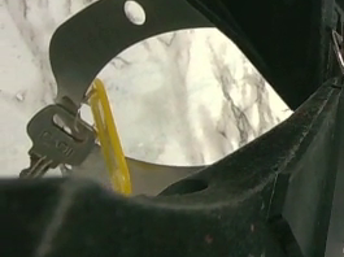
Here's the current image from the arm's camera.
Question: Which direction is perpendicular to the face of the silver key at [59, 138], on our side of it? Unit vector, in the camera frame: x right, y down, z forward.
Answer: x=-0.36, y=0.36, z=-0.86

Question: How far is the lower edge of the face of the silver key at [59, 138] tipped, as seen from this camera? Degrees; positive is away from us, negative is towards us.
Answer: 25

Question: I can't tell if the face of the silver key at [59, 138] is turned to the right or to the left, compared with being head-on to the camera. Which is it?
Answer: Left

